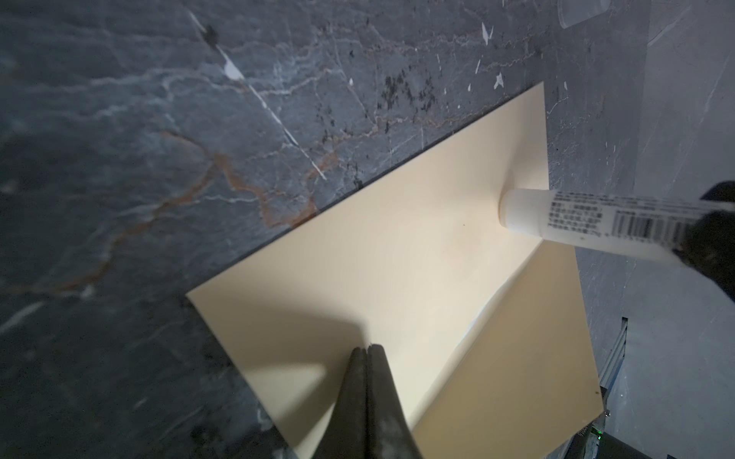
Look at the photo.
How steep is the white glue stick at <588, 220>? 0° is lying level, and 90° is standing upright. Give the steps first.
Ends: right <724, 244>; left <500, 204>
Axis, left to right (right, down, forward): x=0.62, y=0.24, z=-0.74
Up: x=0.61, y=0.12, z=-0.79
Result: 83°
